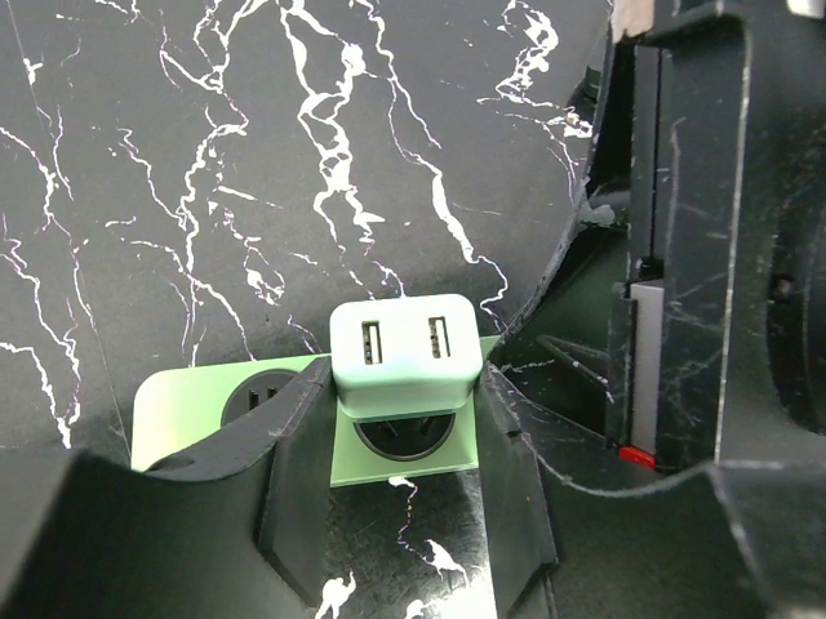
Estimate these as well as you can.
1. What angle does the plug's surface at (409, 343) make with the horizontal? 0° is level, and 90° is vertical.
4 degrees
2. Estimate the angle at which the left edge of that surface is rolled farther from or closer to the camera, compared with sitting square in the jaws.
3 degrees closer
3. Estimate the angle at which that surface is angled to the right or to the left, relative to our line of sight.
3 degrees right
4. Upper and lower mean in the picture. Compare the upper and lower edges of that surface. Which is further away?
upper
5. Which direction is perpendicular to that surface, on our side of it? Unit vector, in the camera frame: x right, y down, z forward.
[0.05, -0.40, -0.92]
